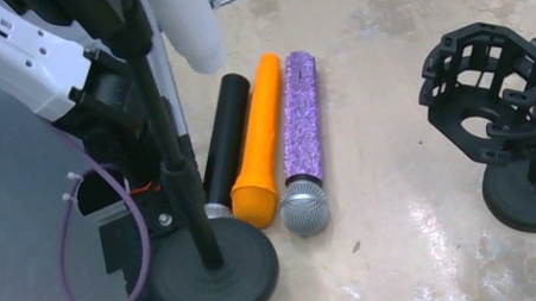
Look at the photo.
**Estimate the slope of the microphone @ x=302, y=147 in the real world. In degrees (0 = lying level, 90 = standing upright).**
4°

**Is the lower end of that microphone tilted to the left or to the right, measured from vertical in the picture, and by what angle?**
1° to the right

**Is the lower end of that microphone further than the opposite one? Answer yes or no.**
No

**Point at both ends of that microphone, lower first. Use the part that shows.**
x=304, y=236 and x=301, y=51

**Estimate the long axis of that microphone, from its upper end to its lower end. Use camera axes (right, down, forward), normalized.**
(-0.04, 0.77, -0.64)

